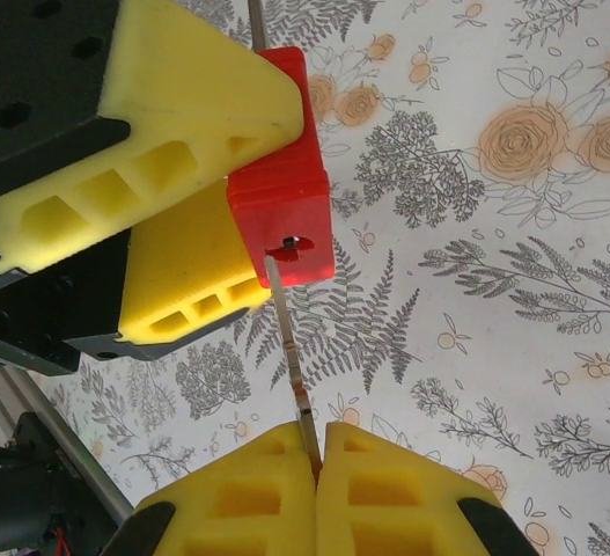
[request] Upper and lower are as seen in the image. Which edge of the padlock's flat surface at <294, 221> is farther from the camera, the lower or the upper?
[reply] Lower
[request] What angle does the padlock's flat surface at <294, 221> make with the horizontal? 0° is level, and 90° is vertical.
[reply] 83 deg
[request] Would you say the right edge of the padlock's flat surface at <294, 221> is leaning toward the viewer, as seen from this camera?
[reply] No
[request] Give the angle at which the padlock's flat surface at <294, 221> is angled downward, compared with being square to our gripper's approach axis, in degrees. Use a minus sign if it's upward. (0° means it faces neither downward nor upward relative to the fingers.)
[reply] 36
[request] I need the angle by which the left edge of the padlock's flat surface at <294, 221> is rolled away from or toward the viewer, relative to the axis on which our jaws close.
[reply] 6 deg toward
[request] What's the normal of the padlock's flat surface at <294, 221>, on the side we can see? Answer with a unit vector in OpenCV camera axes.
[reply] x=0.12, y=0.87, z=-0.48
